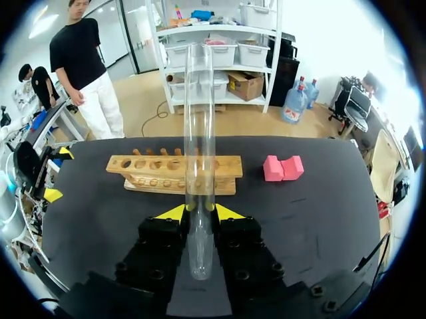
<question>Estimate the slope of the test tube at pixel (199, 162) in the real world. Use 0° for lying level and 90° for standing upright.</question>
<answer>35 degrees</answer>
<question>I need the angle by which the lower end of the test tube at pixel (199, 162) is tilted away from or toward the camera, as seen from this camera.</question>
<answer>away from the camera by 5 degrees</answer>
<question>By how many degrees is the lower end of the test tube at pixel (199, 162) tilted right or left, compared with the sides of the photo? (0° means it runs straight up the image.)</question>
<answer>right by 1 degree</answer>
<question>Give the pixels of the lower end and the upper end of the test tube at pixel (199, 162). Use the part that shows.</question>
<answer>(202, 280) and (199, 43)</answer>
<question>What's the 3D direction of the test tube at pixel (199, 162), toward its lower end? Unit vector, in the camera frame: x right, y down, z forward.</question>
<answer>x=0.01, y=1.00, z=0.02</answer>
